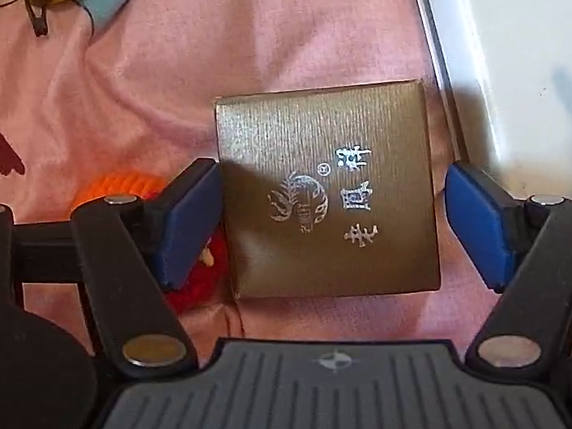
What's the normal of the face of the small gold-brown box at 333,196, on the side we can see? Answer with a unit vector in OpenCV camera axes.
(-0.15, 0.18, -0.97)

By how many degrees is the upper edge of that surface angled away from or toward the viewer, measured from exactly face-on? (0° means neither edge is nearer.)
toward by 9 degrees

